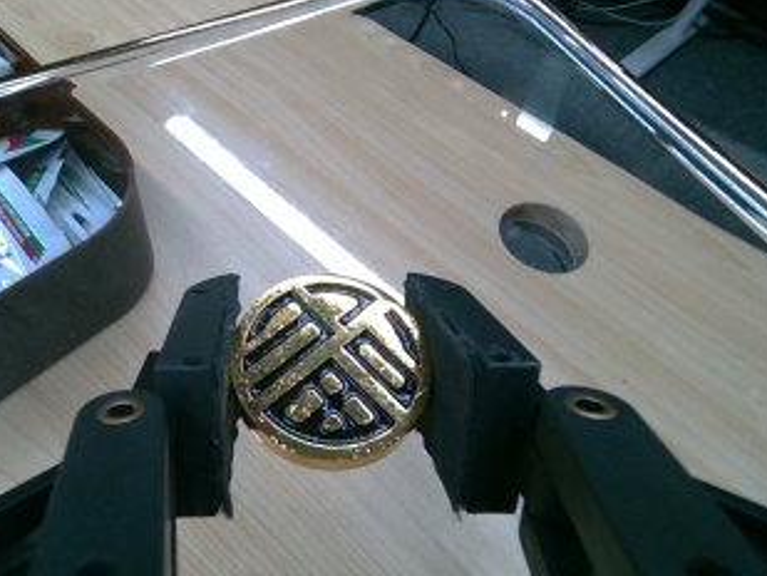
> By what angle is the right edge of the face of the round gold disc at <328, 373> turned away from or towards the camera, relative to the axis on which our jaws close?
towards by 3°
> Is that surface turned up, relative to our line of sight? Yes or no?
yes
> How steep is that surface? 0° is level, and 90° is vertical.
8°
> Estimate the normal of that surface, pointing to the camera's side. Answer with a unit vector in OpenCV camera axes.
(0.14, -0.43, -0.89)
